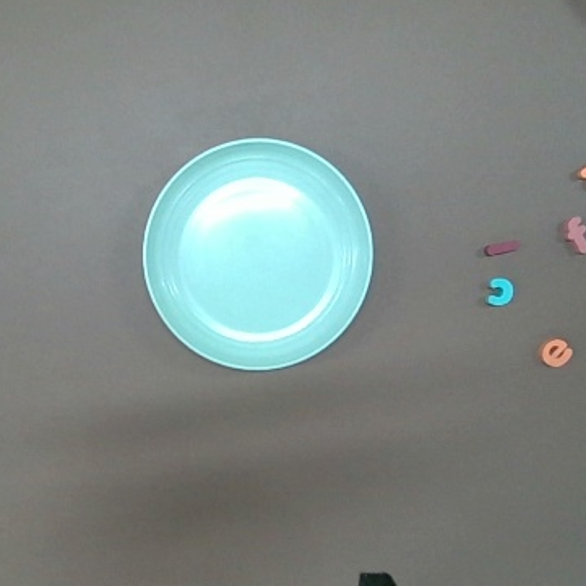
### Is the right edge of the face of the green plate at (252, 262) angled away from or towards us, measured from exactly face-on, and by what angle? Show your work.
Normal (right, down, forward): x=0.11, y=0.06, z=-0.99
Result: 3° away from us.

